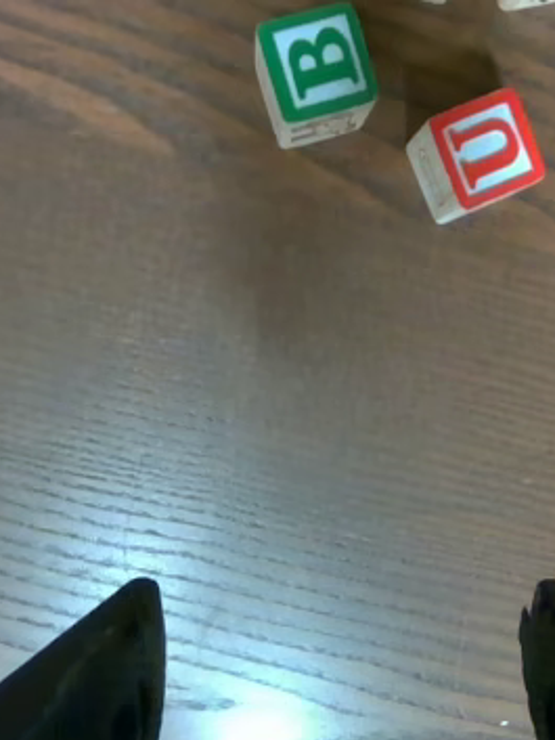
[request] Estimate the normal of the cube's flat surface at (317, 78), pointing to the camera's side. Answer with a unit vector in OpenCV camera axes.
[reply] (0.01, 0.06, -1.00)
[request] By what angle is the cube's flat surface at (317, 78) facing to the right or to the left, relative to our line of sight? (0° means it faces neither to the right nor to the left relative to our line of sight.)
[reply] 4 degrees right
